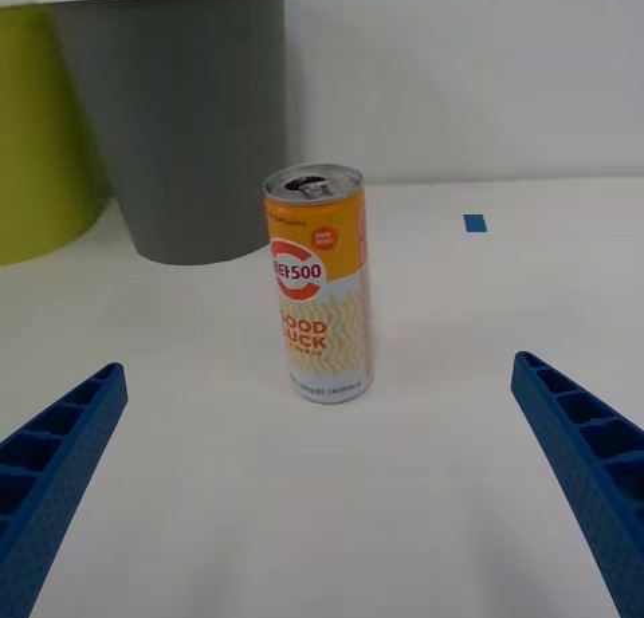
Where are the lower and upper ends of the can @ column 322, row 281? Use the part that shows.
column 333, row 403 and column 311, row 164
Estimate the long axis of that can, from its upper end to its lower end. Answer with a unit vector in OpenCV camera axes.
[0.08, 0.82, 0.56]
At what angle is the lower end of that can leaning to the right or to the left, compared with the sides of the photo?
Right by 5°
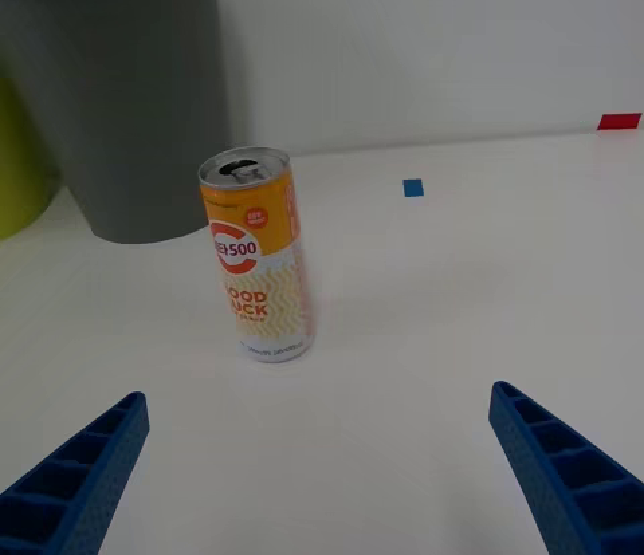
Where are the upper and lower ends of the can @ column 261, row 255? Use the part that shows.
column 242, row 147 and column 279, row 362
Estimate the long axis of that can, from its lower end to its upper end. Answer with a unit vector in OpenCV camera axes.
[-0.08, -0.83, -0.56]
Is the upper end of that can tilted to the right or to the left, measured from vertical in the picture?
Left
